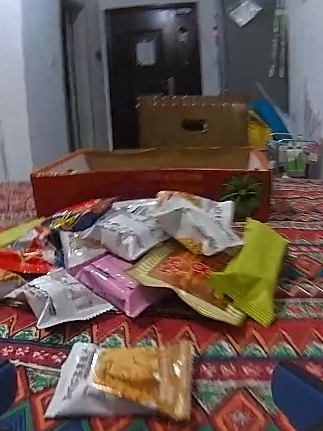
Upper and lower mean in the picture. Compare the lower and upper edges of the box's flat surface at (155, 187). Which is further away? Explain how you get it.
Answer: Normal (right, down, forward): (-0.12, 0.36, -0.93)
Result: lower
